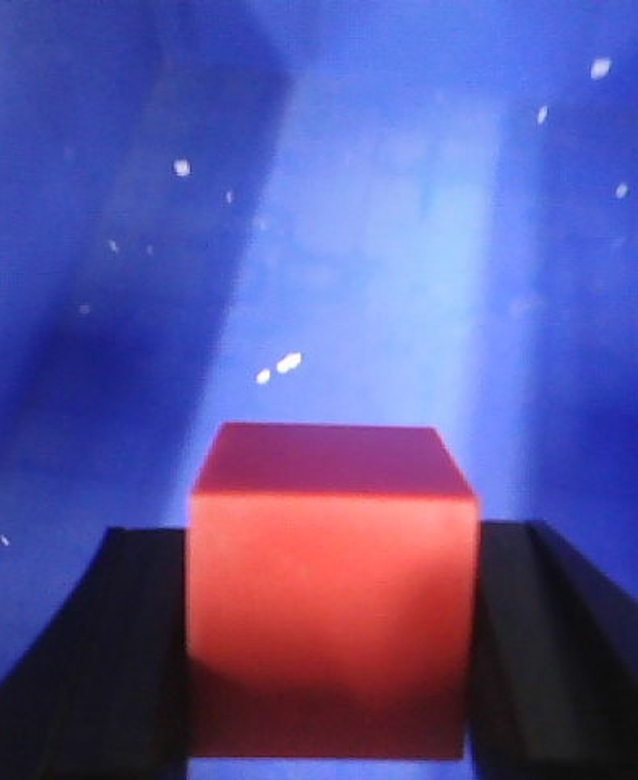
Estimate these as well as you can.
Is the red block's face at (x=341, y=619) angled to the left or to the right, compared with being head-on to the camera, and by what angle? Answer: 6 degrees right
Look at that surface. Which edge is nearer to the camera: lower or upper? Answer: upper
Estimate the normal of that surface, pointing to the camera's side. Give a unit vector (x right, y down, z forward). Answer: (0.06, 0.23, -0.97)
